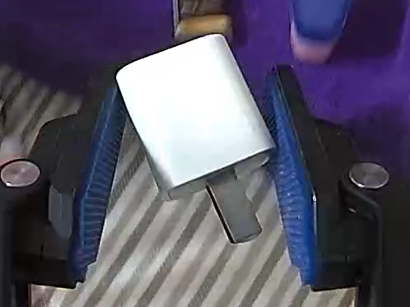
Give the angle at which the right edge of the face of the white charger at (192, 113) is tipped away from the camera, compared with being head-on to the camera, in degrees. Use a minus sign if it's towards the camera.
-3
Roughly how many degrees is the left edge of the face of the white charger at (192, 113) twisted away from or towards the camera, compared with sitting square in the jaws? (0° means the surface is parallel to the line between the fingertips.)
Away by 3°
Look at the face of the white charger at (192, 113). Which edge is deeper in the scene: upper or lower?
Upper
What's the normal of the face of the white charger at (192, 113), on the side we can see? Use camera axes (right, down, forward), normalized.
(-0.03, -0.15, -0.99)
